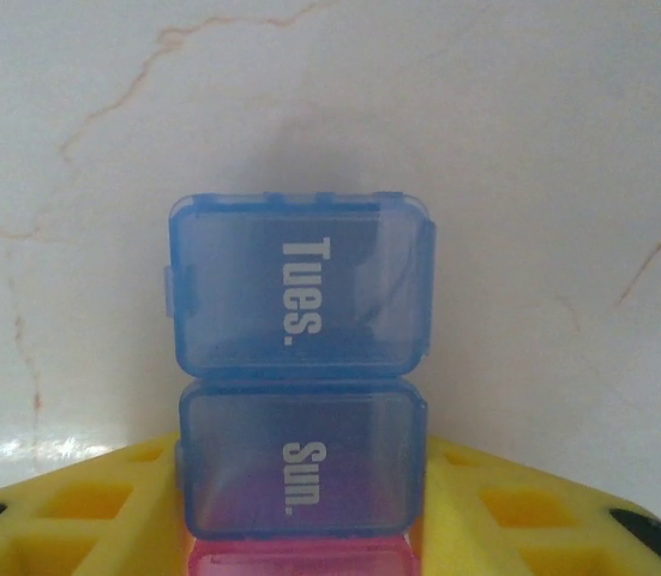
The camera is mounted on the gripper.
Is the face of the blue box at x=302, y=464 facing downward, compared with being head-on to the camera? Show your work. Normal (right, down, forward): (0.10, 0.12, -0.99)
Result: Yes.
